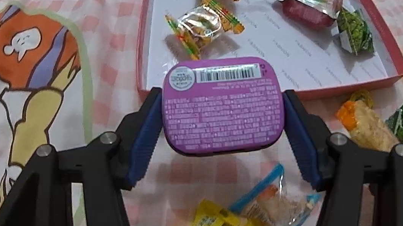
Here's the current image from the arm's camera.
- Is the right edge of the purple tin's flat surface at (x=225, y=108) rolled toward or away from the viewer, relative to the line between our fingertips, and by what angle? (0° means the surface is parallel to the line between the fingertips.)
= 0 degrees
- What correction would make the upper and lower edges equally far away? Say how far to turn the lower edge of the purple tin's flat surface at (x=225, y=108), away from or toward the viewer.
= Turn it 7 degrees away from the viewer
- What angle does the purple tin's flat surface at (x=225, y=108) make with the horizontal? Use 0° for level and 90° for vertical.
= 18 degrees
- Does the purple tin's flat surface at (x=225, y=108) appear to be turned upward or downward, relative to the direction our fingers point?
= Upward
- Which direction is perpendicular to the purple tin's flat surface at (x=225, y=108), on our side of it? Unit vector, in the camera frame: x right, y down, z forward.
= [-0.06, -0.11, -0.99]
